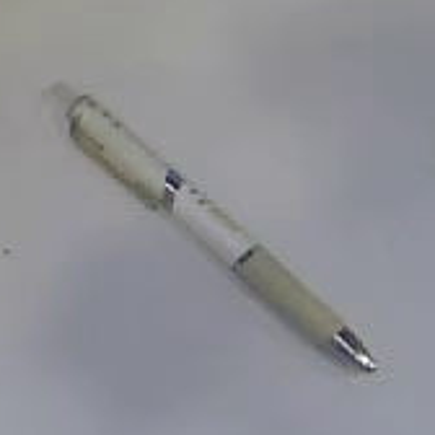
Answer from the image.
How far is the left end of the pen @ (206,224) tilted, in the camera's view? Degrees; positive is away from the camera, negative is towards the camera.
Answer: 12
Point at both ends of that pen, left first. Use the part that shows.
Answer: (49,89) and (375,370)
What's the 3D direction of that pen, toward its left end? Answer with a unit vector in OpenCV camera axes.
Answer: (-0.71, -0.67, 0.20)
